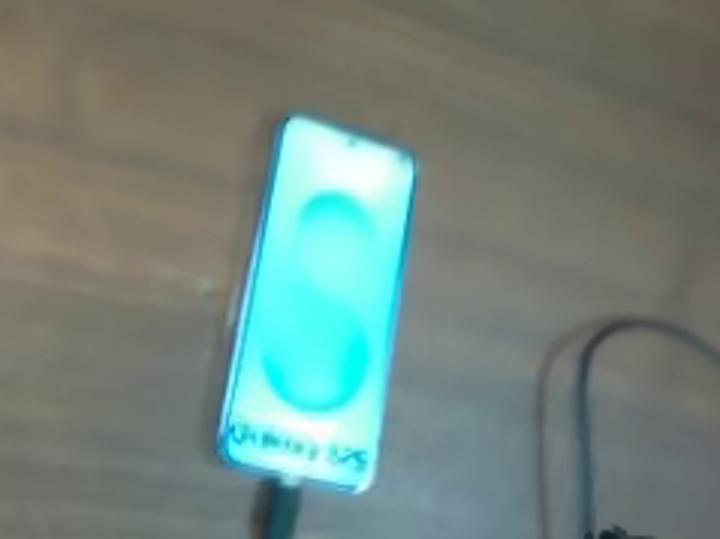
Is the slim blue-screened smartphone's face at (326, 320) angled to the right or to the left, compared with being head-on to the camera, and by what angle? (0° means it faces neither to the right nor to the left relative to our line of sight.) 32° to the right.
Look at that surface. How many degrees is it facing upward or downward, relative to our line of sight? 3° upward.
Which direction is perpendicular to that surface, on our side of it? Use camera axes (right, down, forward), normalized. [0.55, -0.09, -0.83]
